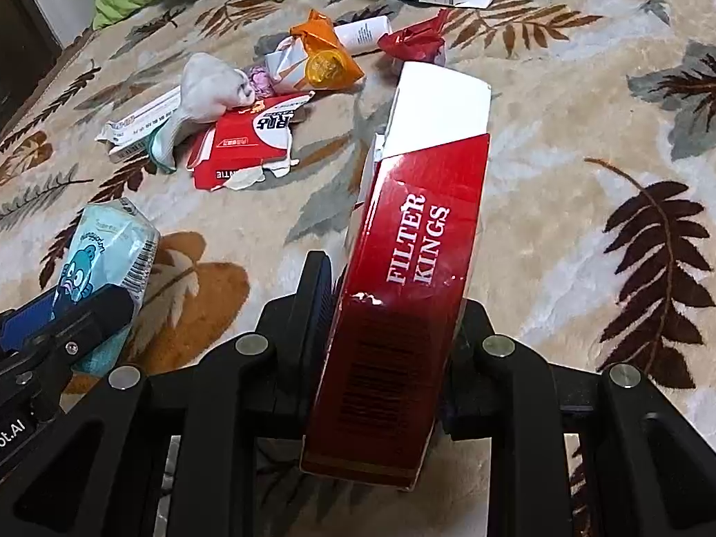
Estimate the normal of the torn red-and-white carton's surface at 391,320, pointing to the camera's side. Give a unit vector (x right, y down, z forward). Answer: (0.03, -0.02, -1.00)
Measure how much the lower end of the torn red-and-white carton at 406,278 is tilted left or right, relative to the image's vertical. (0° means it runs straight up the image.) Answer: 13° left
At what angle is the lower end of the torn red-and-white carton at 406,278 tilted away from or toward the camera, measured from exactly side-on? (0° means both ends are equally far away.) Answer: 3° toward the camera
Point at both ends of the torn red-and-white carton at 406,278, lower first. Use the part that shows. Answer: 352,483 and 449,67
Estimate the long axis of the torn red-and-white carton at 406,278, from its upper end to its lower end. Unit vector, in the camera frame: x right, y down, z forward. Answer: (-0.24, 0.97, -0.04)
